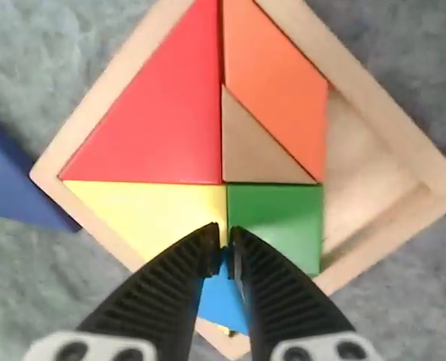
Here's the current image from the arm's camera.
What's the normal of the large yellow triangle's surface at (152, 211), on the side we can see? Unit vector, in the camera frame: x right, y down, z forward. x=-0.21, y=0.34, z=-0.92
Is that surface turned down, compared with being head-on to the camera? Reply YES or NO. YES
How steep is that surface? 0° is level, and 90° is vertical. 0 degrees
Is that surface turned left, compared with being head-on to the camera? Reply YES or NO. YES
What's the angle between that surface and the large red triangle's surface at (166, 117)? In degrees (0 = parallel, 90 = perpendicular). 2 degrees
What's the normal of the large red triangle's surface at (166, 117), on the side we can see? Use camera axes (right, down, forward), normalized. x=-0.20, y=0.30, z=-0.93
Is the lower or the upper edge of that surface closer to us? the upper edge
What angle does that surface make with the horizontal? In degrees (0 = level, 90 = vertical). 2 degrees
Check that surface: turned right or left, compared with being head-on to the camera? left
